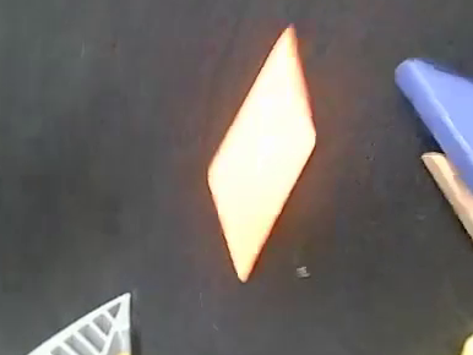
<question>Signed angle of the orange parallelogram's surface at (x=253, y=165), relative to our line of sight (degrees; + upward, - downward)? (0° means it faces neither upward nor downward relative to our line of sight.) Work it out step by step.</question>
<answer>Normal (right, down, forward): [0.09, -0.05, -1.00]
Result: 4</answer>
